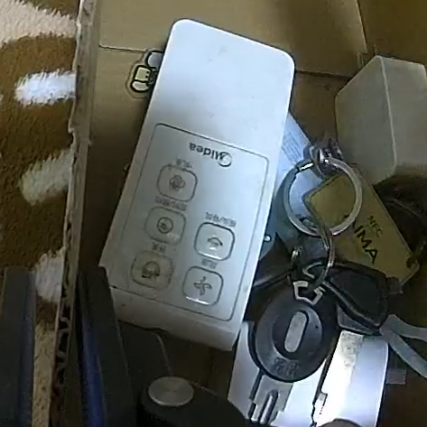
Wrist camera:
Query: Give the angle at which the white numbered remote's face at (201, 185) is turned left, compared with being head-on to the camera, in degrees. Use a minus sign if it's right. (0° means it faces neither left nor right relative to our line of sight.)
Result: -12
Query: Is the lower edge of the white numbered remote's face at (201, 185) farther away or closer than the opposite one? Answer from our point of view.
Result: Closer
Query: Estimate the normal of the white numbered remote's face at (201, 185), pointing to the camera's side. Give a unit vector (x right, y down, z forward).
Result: x=0.22, y=-0.23, z=-0.95
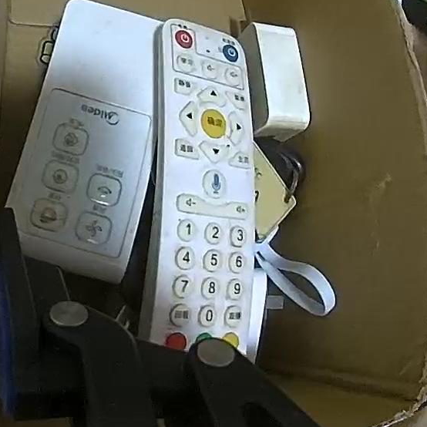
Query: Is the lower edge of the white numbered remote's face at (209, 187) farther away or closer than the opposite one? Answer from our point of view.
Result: Closer
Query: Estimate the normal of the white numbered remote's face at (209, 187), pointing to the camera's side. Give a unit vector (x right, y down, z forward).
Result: x=0.57, y=-0.16, z=-0.80
